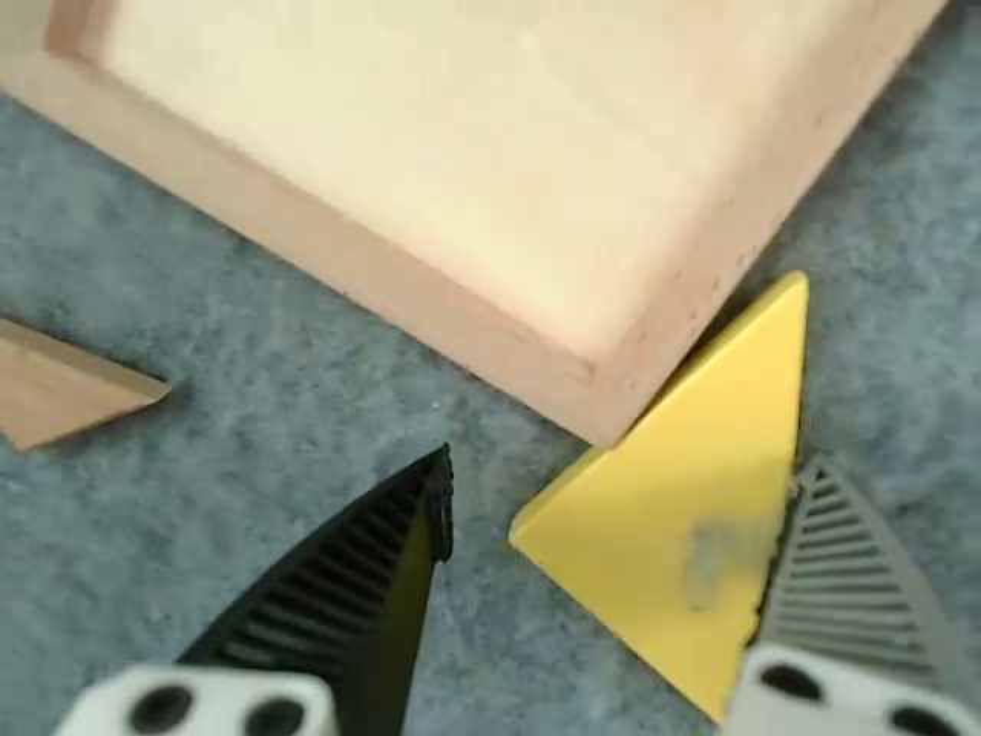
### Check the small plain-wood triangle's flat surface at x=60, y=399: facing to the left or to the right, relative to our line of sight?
To the left

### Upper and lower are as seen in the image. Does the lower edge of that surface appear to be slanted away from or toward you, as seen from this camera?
Away from me

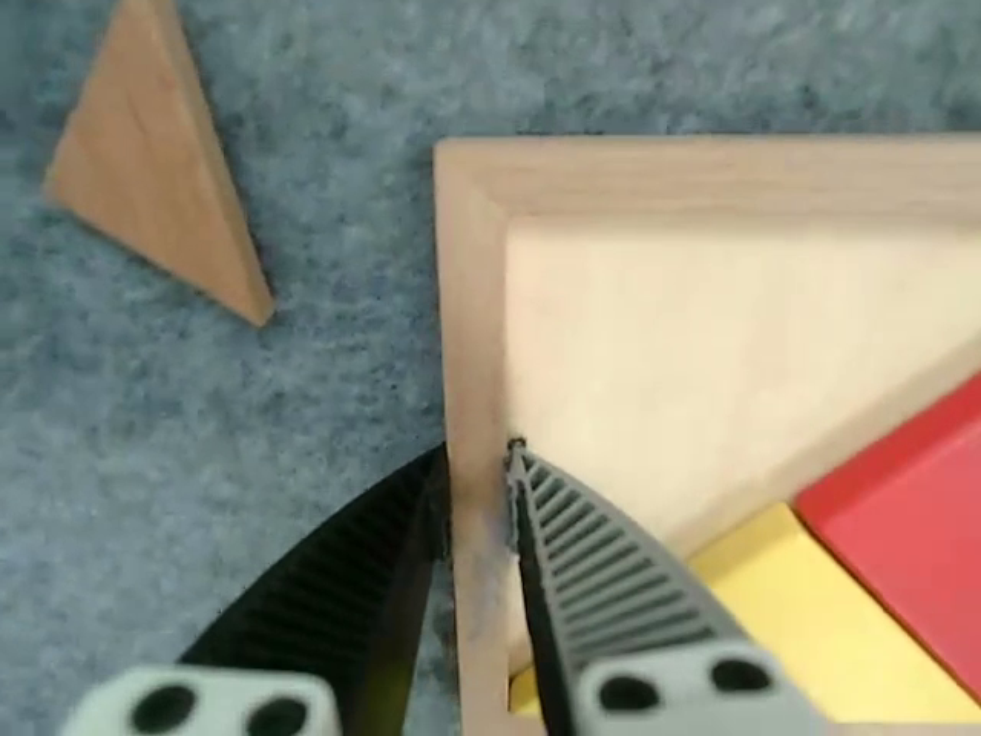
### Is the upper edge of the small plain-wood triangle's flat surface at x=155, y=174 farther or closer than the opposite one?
Closer

